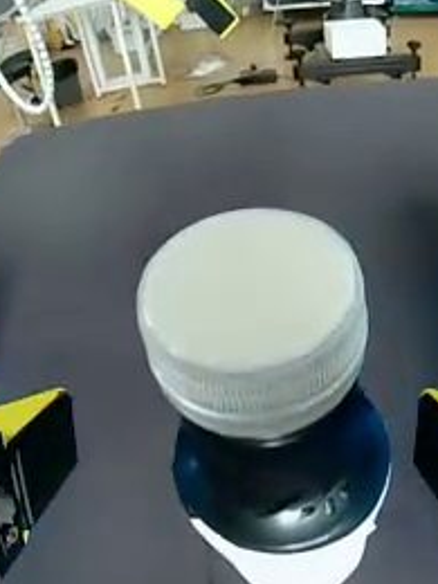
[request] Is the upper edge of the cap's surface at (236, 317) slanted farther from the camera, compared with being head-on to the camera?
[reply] yes
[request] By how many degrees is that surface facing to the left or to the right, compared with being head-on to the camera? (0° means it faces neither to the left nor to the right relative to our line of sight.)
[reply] 14 degrees left
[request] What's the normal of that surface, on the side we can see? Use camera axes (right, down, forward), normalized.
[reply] x=-0.21, y=-0.68, z=-0.70
